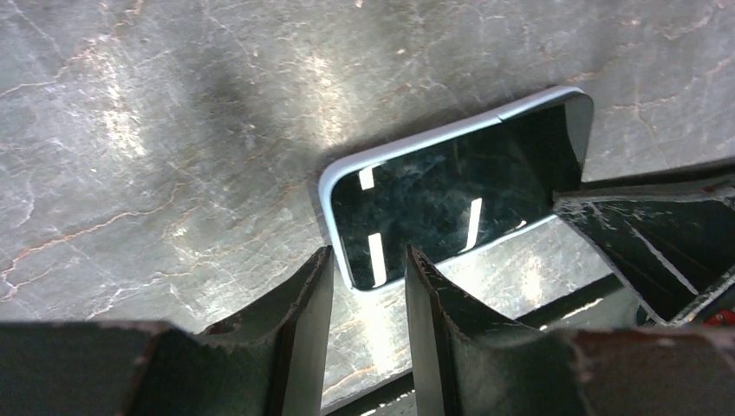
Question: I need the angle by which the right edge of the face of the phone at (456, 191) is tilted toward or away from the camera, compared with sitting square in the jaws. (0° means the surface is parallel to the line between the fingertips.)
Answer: away from the camera by 21°

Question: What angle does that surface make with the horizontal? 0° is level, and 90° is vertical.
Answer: 2°

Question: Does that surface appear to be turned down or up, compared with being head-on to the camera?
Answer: down

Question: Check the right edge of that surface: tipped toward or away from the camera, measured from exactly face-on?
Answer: away from the camera

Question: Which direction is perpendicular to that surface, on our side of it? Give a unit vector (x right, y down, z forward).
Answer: x=0.35, y=0.44, z=-0.83

